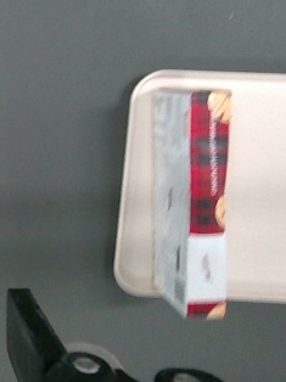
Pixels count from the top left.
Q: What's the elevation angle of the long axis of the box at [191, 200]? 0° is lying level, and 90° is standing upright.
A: 6°
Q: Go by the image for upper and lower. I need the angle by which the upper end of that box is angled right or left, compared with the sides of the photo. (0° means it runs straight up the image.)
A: 0°
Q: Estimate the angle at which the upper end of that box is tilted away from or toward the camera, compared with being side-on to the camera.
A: 10° toward the camera
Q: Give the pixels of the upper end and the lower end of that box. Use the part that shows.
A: [192, 89] and [190, 317]
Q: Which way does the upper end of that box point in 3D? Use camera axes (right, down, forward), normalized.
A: [0.02, -0.99, -0.15]
